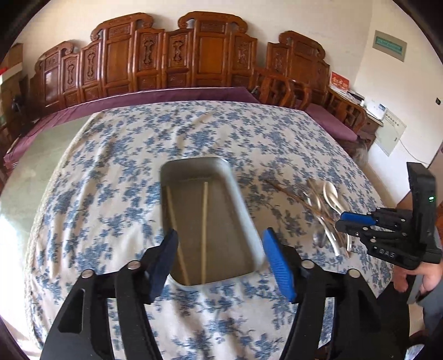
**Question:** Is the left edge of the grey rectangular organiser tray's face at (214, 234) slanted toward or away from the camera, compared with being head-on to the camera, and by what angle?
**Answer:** toward the camera by 7°

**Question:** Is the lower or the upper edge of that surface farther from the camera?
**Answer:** the upper edge

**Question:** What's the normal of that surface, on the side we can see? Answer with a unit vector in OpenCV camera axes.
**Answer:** [0.14, -0.68, -0.72]

